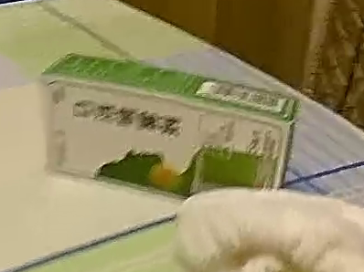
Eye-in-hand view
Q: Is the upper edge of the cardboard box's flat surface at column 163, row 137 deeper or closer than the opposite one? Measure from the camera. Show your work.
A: Normal (right, down, forward): (-0.26, 0.41, -0.88)
Result: Closer.
